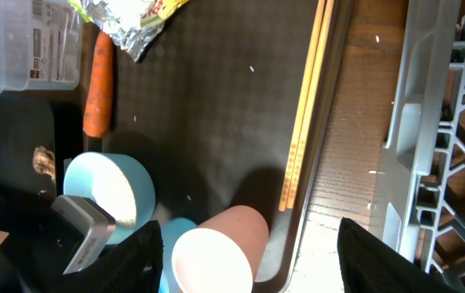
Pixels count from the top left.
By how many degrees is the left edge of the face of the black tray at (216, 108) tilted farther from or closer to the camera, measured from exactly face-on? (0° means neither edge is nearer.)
farther by 28°
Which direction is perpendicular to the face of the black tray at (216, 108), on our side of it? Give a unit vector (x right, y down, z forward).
[-0.42, 0.14, -0.90]
